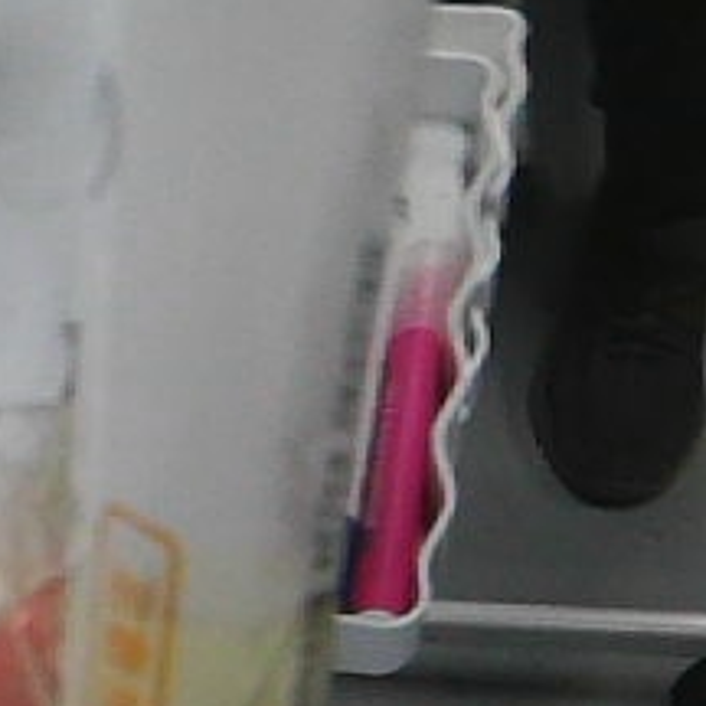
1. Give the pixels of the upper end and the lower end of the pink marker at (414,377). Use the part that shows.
(448,125) and (383,613)
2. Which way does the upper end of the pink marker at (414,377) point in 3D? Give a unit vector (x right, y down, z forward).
x=0.10, y=-0.70, z=0.70
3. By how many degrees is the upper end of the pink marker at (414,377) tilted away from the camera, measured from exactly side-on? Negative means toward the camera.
45
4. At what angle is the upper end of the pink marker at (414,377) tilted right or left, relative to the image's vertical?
8° right
